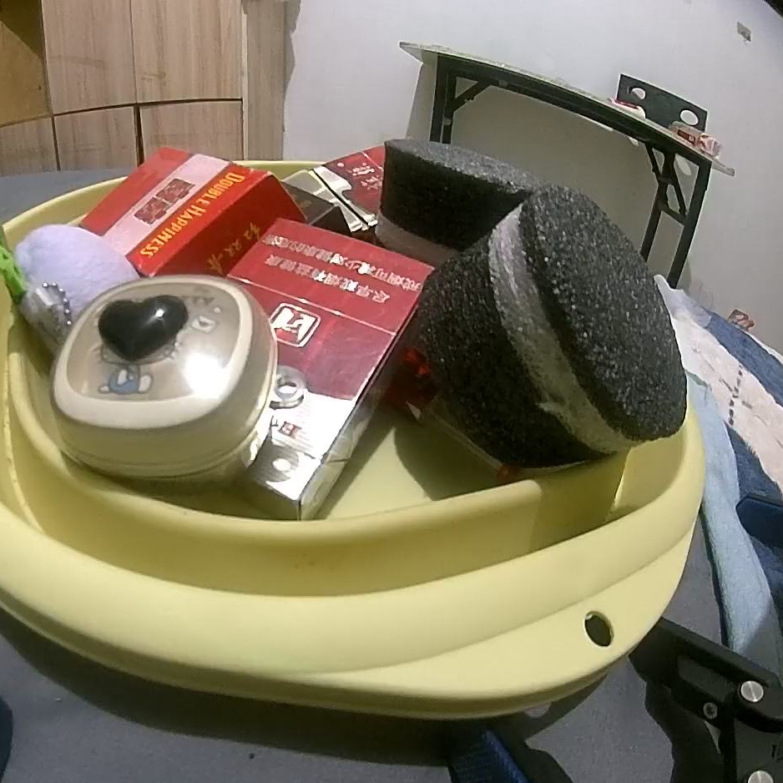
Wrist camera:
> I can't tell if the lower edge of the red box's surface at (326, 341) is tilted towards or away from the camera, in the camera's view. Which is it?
towards the camera
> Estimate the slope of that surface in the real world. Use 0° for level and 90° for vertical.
19°
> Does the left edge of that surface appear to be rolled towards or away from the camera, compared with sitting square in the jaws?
away from the camera
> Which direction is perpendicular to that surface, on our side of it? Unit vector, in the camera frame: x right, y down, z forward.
(0.10, -0.57, -0.82)
